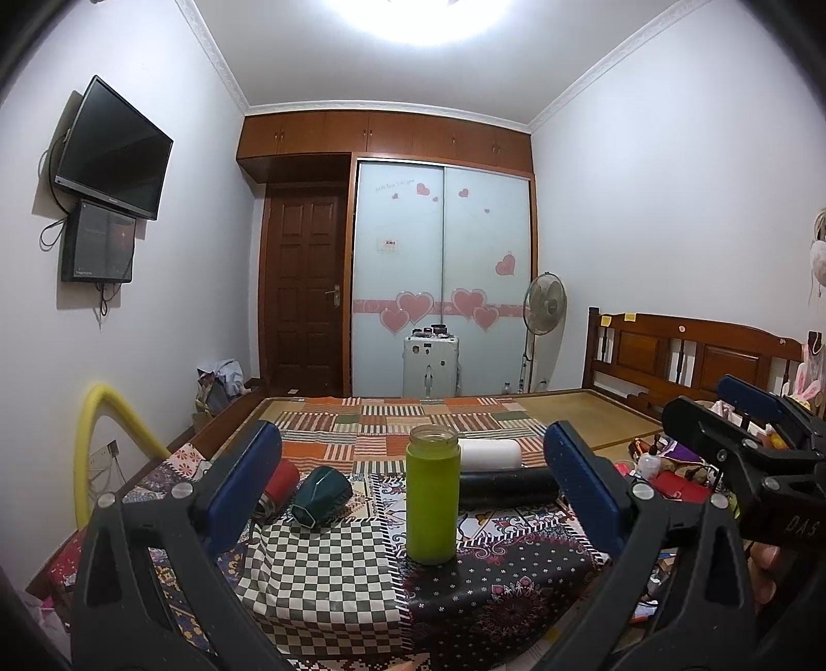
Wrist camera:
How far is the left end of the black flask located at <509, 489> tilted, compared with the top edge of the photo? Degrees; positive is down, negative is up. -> 5
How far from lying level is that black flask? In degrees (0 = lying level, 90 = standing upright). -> 1°
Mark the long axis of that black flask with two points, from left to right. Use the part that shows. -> <459, 492> and <558, 483>
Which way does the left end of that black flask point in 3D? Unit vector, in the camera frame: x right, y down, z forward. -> (-1.00, 0.00, 0.03)
